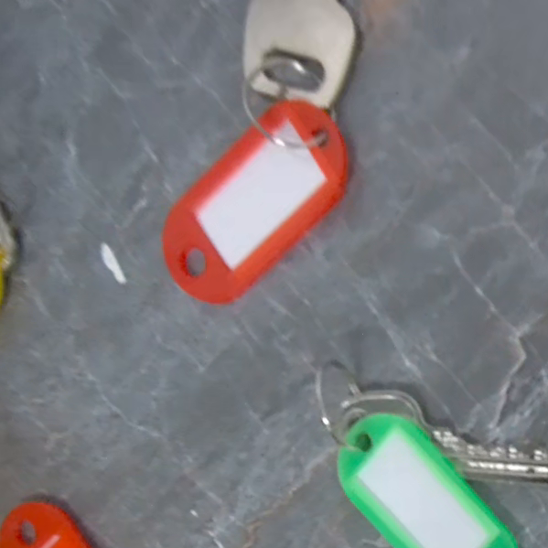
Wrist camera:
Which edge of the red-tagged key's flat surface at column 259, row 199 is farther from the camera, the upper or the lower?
The upper edge
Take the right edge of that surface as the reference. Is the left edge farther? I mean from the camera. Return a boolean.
True
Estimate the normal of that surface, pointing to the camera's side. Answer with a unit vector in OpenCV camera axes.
x=-0.54, y=-0.18, z=-0.82
